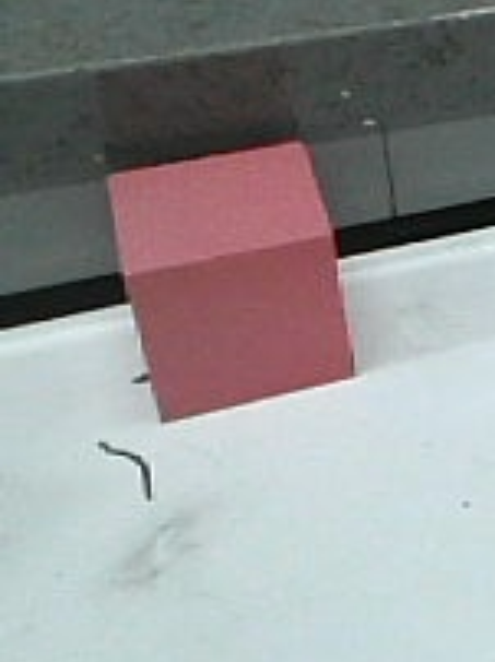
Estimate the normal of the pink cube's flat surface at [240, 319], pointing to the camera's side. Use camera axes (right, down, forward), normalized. x=0.14, y=0.59, z=-0.79
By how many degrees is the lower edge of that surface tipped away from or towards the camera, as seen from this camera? 36° away from the camera.
